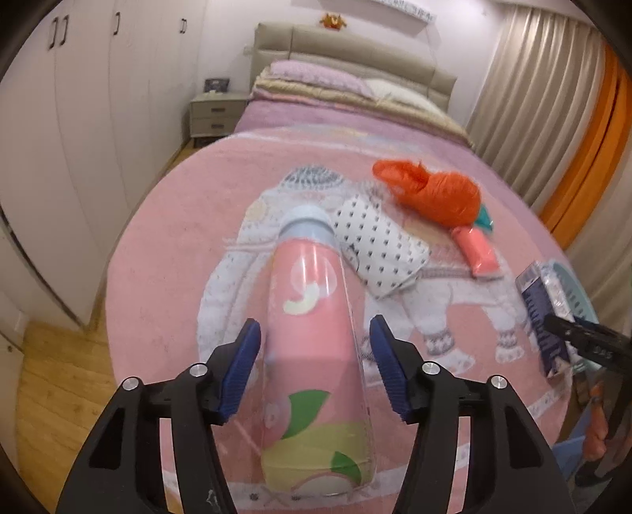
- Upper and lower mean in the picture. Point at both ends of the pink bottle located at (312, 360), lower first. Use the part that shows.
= (314, 498) and (311, 218)
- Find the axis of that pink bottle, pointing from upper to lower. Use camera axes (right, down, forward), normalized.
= [0.02, 0.69, -0.72]
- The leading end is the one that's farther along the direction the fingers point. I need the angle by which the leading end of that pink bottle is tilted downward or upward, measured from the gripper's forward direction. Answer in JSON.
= {"direction": "up", "degrees": 30}
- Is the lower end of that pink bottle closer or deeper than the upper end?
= Closer
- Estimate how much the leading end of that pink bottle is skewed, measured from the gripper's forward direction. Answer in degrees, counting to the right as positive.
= -1
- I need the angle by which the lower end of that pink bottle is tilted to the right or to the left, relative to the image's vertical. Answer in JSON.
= {"direction": "right", "degrees": 1}
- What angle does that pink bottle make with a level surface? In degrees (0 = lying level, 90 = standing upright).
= 6°
